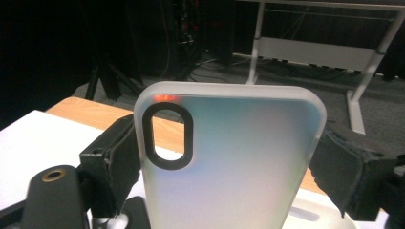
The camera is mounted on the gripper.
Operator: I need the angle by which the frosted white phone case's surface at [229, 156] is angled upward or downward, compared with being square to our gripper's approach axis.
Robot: 9 deg down
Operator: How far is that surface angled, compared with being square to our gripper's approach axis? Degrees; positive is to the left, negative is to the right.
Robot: 0
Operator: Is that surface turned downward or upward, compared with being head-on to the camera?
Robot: down
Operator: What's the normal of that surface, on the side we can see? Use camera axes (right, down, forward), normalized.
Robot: x=0.00, y=0.45, z=-0.89
